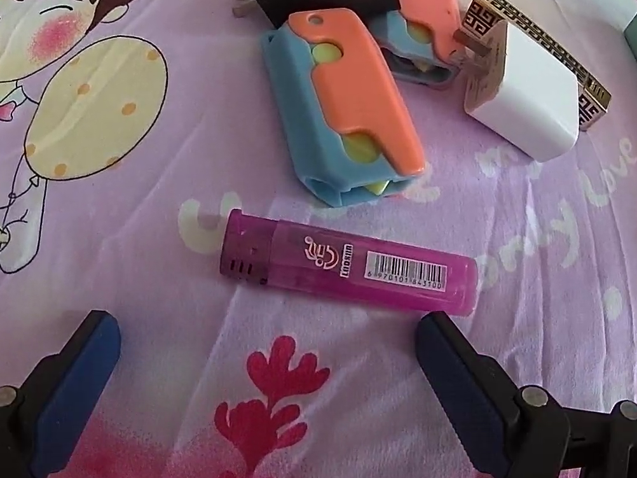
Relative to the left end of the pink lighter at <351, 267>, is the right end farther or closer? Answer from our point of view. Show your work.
Ends: right <478, 289>; left <223, 241>
Axis, left to right (right, down, forward): (0.97, 0.19, 0.15)
Result: farther
